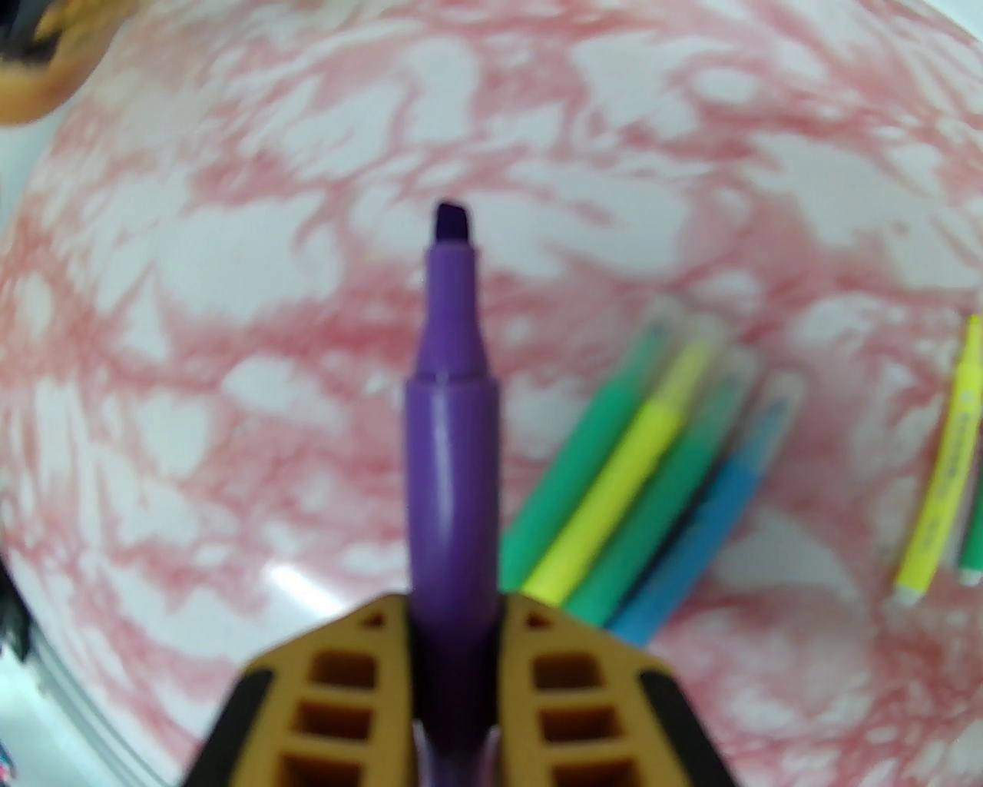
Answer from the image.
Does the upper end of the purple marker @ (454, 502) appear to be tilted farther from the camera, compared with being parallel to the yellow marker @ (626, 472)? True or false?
false

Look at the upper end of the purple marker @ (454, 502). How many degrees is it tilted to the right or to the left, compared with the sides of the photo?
left by 1°

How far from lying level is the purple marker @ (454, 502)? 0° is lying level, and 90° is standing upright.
13°

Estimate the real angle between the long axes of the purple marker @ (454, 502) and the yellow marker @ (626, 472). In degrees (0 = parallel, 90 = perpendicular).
35°

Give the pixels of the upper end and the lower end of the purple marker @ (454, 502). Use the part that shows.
(449, 203) and (460, 786)

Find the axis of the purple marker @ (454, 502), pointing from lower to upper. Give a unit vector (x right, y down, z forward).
(-0.01, -1.00, -0.07)

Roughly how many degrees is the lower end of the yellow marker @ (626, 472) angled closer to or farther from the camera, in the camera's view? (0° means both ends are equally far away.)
closer by 6°

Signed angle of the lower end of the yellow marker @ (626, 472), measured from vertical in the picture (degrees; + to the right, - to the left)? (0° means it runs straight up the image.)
-32

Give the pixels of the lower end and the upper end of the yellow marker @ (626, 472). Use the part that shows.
(537, 602) and (704, 334)

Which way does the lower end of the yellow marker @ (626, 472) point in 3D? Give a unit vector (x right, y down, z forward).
(-0.55, 0.83, -0.08)

